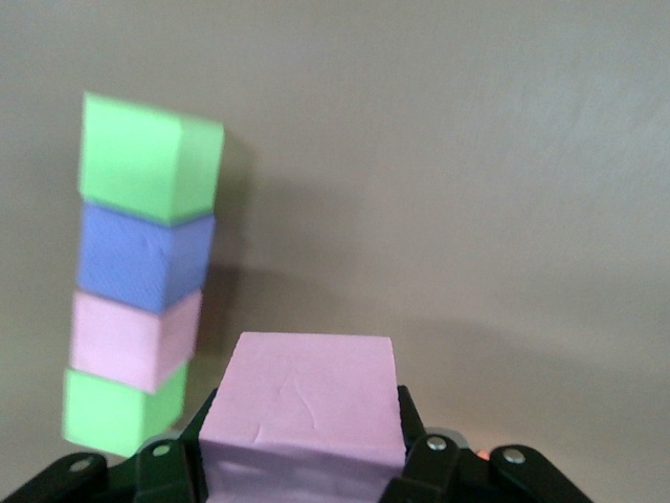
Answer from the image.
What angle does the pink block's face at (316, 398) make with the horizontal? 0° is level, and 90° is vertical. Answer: 84 deg.
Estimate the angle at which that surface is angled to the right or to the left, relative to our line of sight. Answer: 0 deg.
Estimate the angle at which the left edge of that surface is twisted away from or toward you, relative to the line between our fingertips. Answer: Toward me by 2 deg.
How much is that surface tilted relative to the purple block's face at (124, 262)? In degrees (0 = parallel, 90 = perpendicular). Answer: 86 deg.
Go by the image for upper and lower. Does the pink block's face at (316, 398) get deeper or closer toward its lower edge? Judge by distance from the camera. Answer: Closer.
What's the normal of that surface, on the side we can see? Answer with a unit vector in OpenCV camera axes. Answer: [0.02, -0.94, -0.35]
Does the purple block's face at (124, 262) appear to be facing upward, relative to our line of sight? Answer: Nope.
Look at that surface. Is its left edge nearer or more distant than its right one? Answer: More distant.
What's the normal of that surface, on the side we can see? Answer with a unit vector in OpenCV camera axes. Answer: [-0.11, 0.28, -0.96]
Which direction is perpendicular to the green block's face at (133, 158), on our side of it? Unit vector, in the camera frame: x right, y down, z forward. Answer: [-0.09, 0.33, -0.94]
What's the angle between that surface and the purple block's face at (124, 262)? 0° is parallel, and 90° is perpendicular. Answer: 4 deg.
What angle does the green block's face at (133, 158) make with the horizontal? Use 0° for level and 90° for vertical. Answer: 7 deg.
